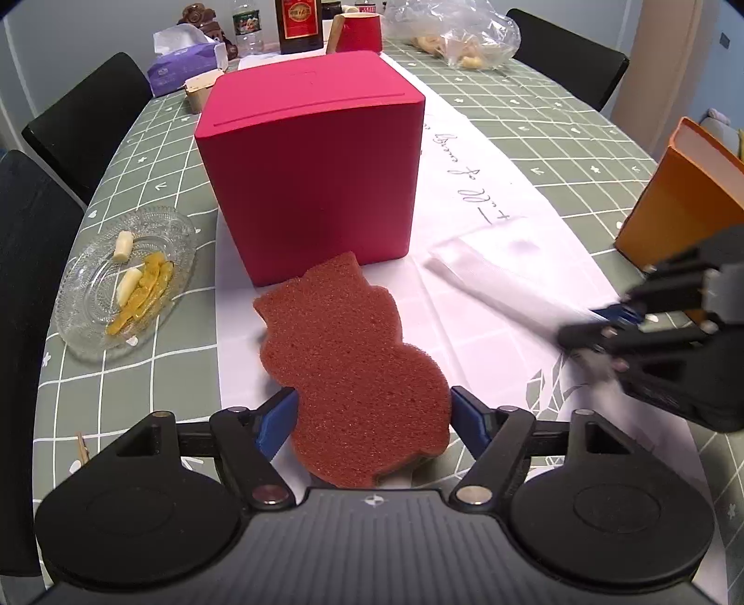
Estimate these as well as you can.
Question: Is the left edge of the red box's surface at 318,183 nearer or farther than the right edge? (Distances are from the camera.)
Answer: Nearer.

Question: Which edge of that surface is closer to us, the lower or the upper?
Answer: The upper edge.

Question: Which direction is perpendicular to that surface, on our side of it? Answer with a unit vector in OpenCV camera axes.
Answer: [0.26, 0.79, -0.56]

